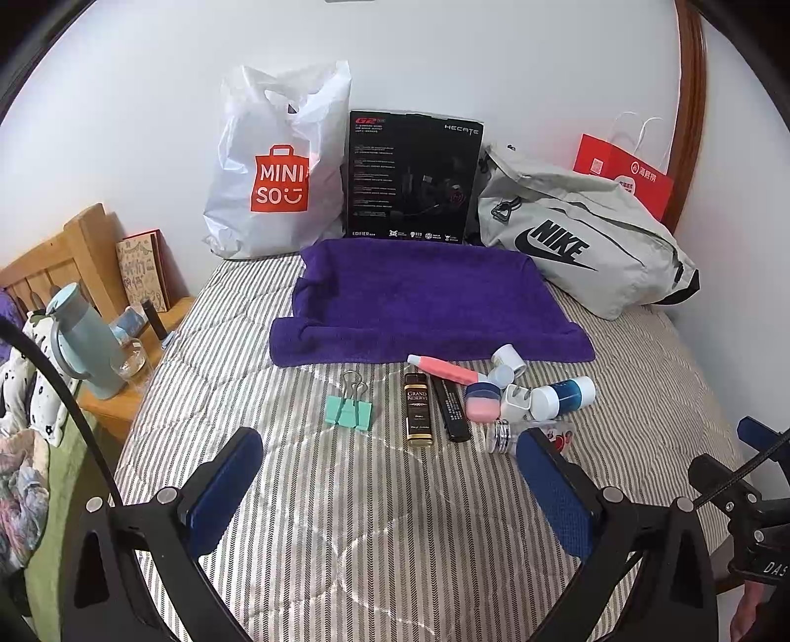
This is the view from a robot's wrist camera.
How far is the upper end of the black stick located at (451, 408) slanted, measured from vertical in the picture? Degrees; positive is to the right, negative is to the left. -17
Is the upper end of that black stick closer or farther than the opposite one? farther
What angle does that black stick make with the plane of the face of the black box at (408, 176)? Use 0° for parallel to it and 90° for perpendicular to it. 83 deg
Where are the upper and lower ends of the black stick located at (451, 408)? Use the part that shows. (440, 373) and (461, 443)
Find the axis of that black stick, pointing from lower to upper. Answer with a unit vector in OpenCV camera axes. [-0.16, -0.66, 0.73]
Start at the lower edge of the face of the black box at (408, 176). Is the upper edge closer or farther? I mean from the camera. closer
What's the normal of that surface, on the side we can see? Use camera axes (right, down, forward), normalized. [0.04, 0.65, -0.75]
